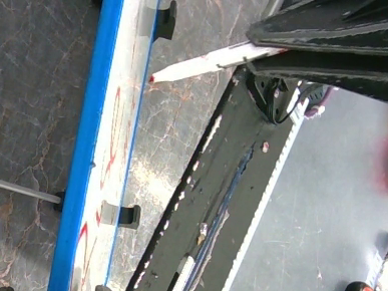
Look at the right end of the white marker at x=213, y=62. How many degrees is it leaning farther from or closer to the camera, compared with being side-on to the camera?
0°
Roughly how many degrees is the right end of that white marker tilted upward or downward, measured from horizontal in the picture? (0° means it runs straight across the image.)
up by 15°
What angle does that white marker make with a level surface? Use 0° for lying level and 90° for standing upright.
56°
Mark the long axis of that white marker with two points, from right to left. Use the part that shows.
x=284, y=43 and x=149, y=79
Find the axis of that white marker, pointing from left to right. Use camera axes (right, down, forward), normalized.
(0.98, -0.17, -0.06)
